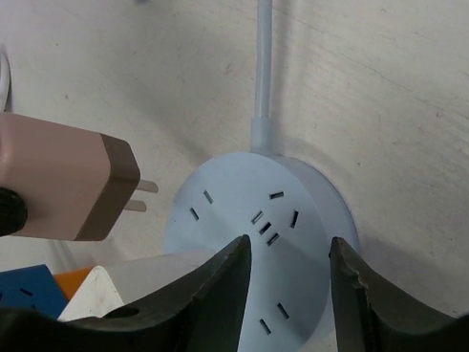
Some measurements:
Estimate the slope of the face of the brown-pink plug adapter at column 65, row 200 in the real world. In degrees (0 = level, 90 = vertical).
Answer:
77°
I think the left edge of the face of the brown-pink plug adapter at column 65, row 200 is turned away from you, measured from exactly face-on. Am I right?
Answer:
No
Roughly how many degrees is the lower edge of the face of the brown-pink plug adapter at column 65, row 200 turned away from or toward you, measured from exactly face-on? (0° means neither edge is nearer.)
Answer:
41° away from me
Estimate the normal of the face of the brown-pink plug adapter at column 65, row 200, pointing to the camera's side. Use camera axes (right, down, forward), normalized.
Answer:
(0.40, 0.61, -0.69)
